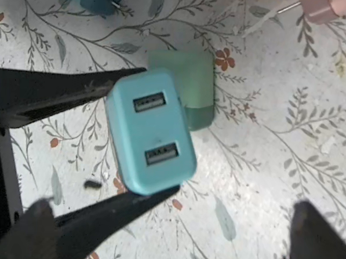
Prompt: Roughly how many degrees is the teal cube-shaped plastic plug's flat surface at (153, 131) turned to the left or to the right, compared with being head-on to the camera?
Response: right by 10°

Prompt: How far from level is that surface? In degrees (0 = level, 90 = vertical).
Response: 47°

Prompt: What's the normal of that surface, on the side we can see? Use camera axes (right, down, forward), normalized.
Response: x=0.23, y=-0.04, z=-0.97

